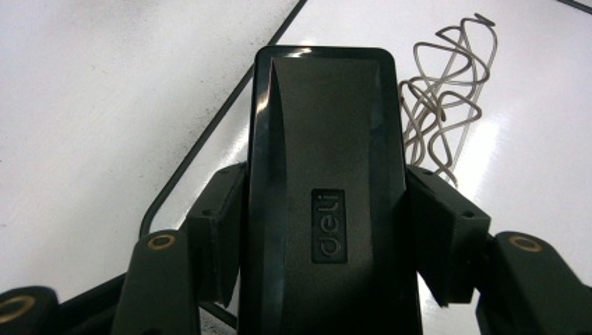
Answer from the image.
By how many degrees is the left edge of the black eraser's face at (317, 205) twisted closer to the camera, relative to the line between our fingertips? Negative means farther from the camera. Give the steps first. Normal (right, down, forward): [0.05, -0.30, -0.95]
Line between the fingertips: [1.00, 0.00, 0.00]
Result: 3
